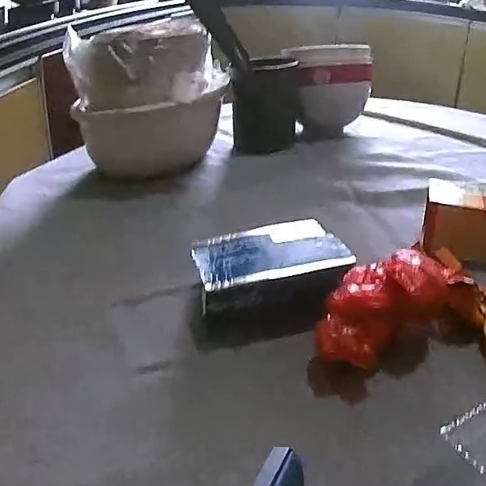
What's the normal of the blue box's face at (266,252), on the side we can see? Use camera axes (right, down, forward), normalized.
[-0.06, -0.85, -0.52]
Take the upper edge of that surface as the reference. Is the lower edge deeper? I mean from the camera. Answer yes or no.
No
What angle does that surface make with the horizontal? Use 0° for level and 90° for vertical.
1 degree
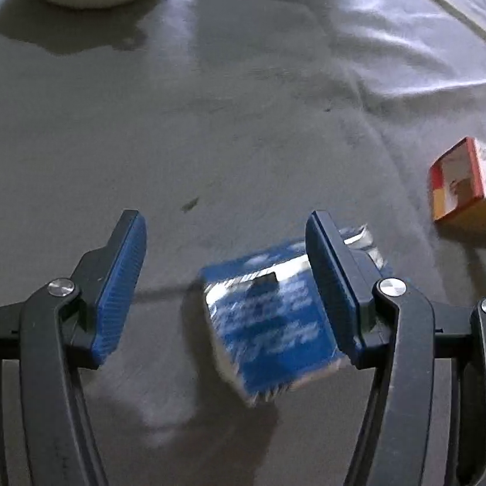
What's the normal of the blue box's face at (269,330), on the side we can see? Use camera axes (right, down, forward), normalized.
[0.23, -0.26, -0.94]
